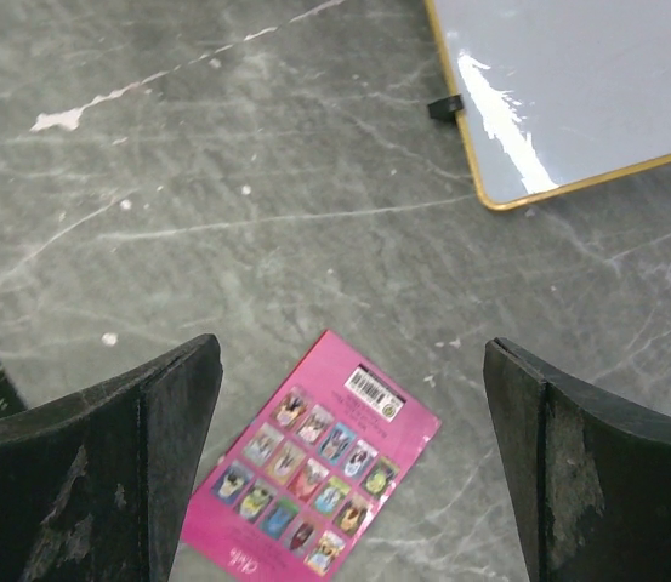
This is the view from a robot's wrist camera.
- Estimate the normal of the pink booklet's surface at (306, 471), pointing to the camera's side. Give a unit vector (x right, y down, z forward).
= [0.14, -0.07, -0.99]
